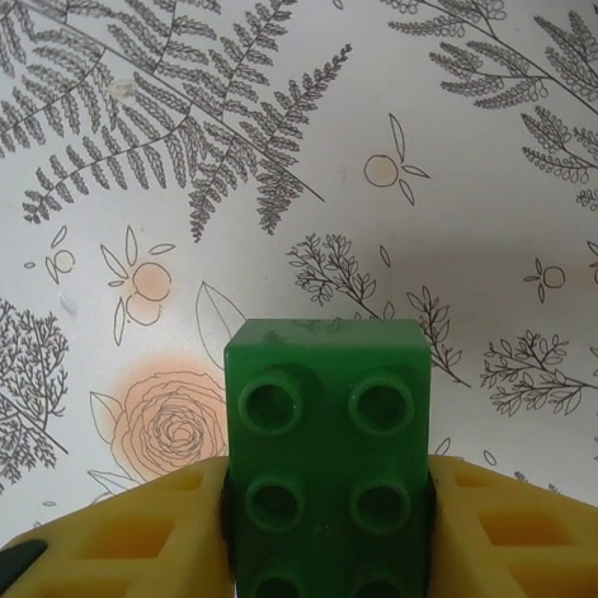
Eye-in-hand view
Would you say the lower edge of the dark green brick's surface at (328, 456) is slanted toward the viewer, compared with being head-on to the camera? no
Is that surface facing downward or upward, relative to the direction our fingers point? up
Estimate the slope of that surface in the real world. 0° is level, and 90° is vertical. 5°
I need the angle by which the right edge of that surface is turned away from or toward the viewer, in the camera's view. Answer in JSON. {"direction": "toward", "degrees": 2}
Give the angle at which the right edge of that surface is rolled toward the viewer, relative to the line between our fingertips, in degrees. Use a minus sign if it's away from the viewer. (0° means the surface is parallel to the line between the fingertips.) 3
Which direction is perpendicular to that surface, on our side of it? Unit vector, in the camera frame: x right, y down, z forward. (-0.09, 0.11, -0.99)
